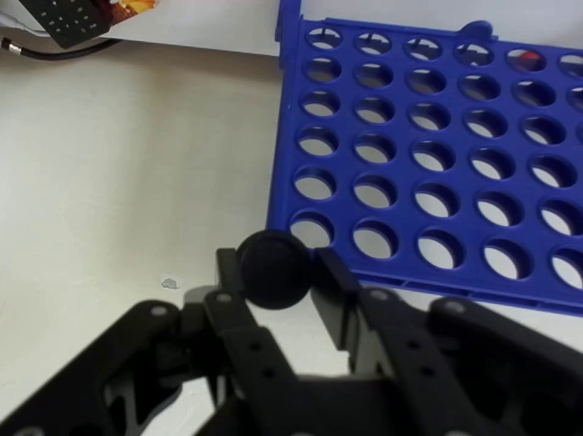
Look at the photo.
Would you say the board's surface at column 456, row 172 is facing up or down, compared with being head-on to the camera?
Up
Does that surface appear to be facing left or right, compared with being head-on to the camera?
Right
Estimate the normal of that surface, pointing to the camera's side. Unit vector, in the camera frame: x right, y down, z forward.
x=0.16, y=-0.44, z=-0.88
